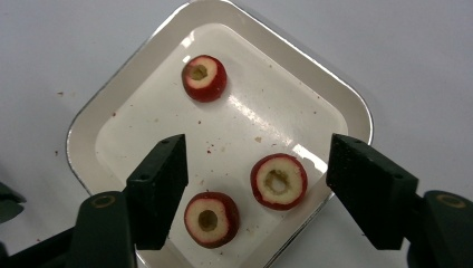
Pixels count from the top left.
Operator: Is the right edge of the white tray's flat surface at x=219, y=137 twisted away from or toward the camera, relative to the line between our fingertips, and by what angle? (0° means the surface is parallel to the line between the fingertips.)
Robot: 11° toward the camera
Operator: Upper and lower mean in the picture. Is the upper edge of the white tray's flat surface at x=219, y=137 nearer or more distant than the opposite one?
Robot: More distant
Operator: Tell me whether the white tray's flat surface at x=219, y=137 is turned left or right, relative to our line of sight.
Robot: Left
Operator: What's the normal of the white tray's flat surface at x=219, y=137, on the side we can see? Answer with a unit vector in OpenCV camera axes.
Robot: (-0.17, -0.20, -0.96)
